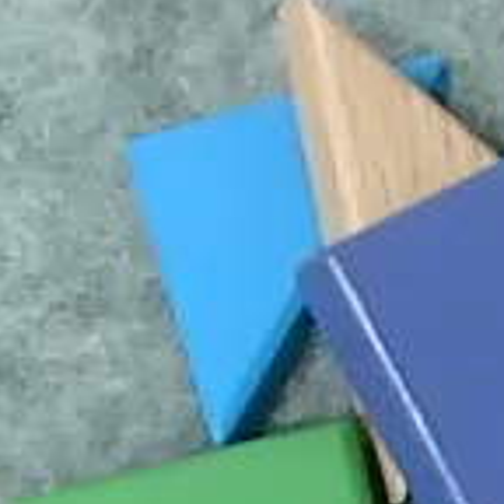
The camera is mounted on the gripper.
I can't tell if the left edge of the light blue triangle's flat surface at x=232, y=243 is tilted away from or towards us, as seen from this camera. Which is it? away
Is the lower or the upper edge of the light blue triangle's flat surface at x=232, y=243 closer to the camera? the lower edge
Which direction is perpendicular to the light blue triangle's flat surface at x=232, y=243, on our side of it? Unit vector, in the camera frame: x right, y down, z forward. (-0.21, -0.39, -0.90)
